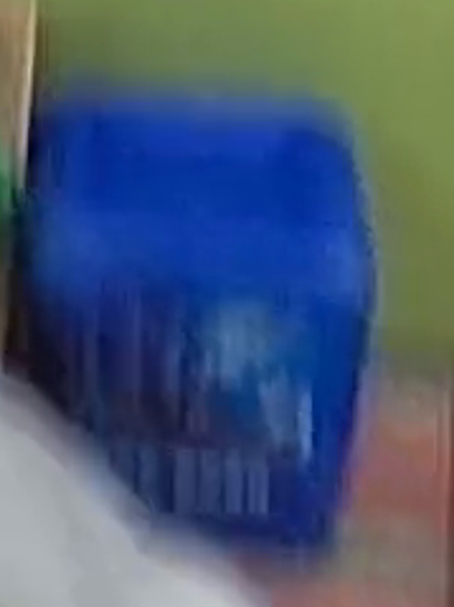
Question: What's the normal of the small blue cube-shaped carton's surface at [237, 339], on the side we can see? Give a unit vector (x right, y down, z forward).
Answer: x=-0.02, y=0.48, z=-0.88

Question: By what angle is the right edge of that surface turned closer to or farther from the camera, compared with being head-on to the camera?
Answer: 1° closer

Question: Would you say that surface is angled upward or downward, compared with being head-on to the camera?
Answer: down

